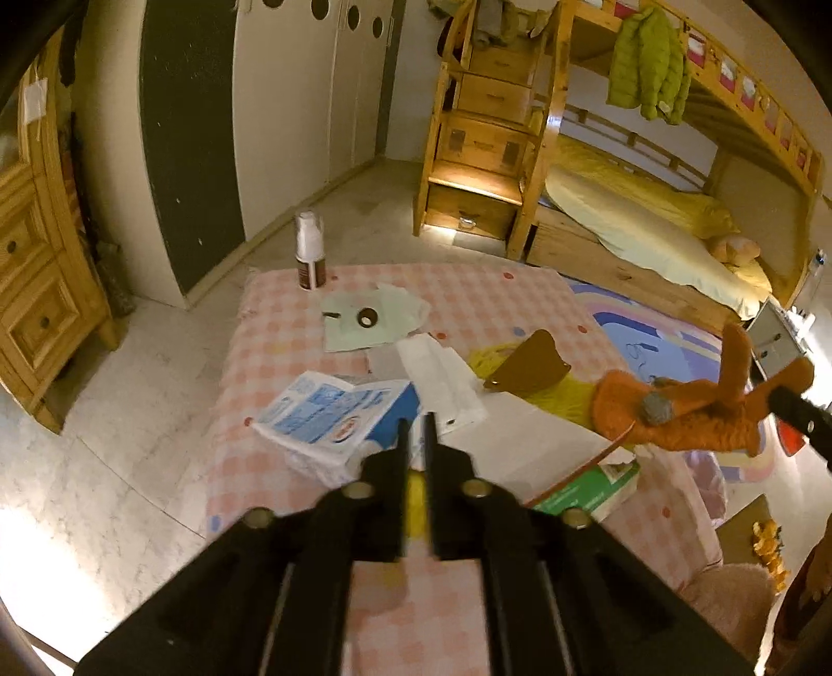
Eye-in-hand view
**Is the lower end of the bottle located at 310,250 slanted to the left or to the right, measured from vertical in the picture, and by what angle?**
to the right by 5 degrees

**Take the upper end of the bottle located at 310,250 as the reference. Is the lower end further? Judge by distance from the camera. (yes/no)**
yes

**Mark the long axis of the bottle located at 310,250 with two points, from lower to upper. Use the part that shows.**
314,289 and 307,210

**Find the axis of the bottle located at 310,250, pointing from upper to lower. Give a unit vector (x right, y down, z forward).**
[-0.06, 0.81, 0.58]

